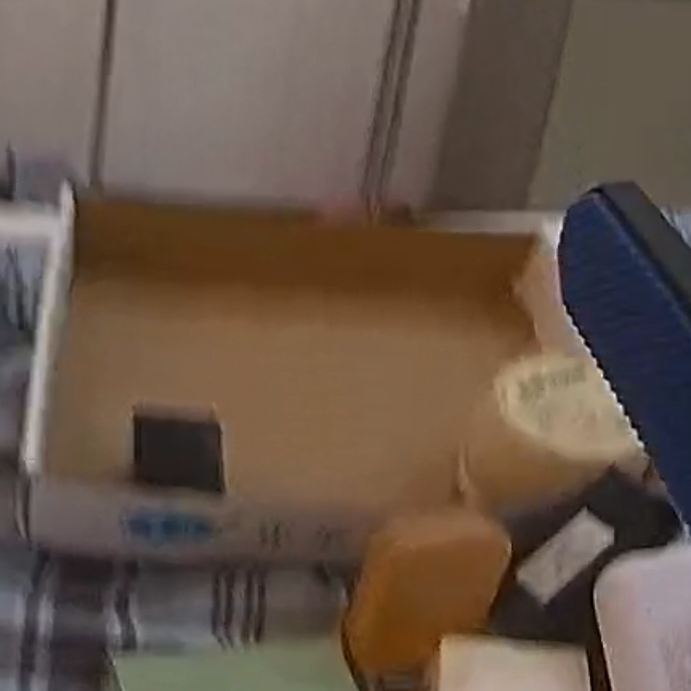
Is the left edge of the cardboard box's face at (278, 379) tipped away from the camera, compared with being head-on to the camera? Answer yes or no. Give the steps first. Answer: Normal (right, down, forward): (0.23, -0.76, -0.61)
Result: No.
